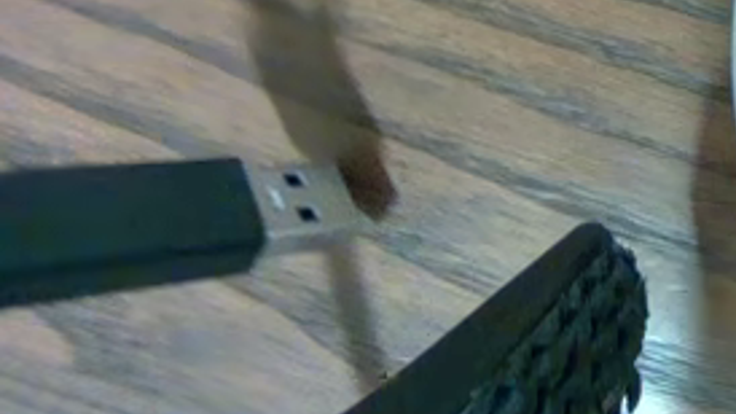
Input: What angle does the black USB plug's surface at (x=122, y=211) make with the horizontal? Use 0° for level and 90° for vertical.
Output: 85°
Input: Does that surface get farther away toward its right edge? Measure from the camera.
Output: yes
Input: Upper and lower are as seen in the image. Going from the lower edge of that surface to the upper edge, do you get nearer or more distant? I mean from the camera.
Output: more distant
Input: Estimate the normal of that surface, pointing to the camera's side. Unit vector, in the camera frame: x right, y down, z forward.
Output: [0.65, -0.46, -0.61]
